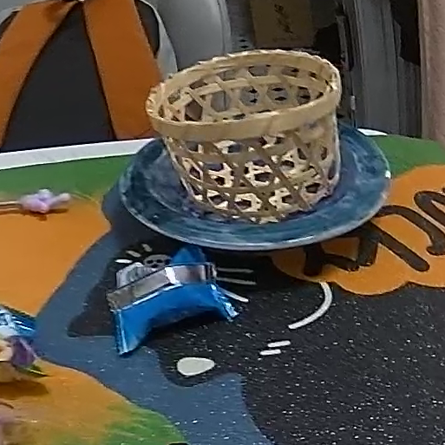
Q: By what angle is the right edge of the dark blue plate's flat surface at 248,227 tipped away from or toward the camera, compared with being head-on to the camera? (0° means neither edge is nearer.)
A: toward by 6 degrees
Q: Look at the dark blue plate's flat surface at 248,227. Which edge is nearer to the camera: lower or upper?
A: lower
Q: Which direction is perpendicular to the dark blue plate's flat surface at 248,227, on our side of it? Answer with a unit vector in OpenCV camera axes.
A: [-0.08, -0.85, -0.52]
